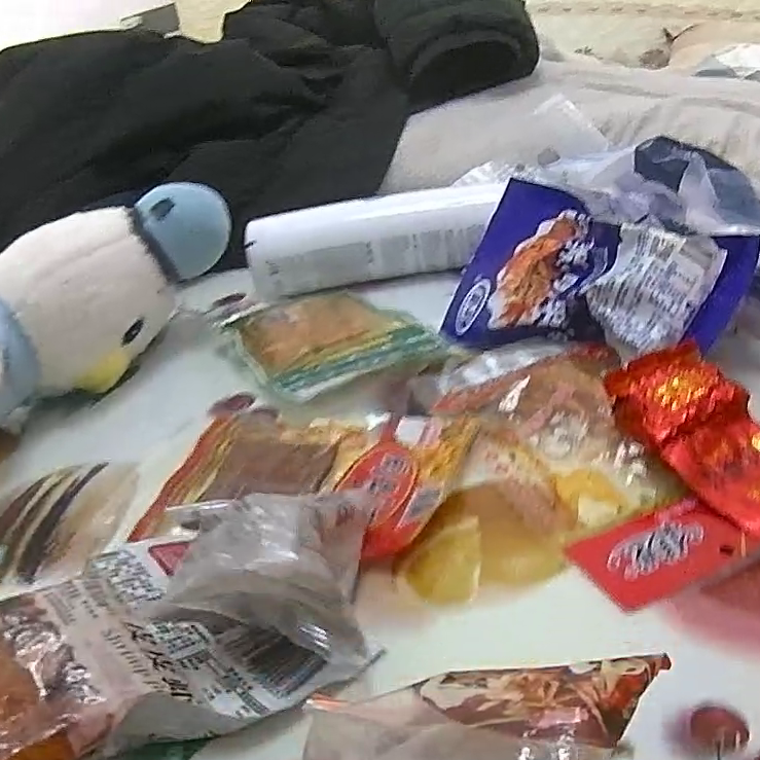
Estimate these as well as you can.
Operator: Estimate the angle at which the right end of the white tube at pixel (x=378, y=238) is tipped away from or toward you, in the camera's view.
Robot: 3 deg toward
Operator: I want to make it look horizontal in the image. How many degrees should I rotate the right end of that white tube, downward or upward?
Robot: turn it 10 deg down
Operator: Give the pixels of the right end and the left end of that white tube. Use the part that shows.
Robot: (x=510, y=220) and (x=247, y=265)
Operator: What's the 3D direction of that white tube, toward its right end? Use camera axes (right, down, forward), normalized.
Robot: x=0.98, y=-0.17, z=-0.07
